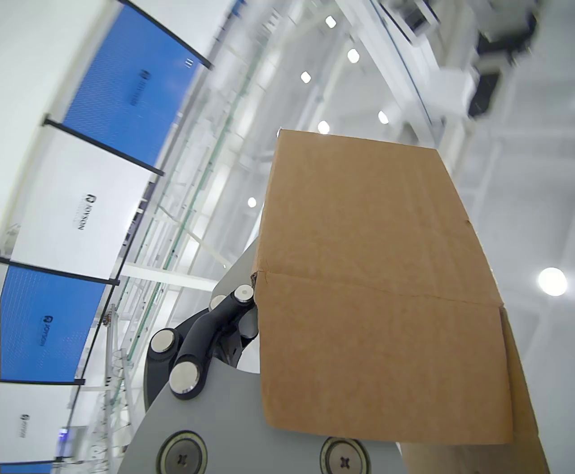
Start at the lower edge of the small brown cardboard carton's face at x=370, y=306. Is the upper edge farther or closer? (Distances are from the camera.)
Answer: Farther.
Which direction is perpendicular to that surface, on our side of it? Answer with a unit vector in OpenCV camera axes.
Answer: x=0.05, y=-0.46, z=-0.88
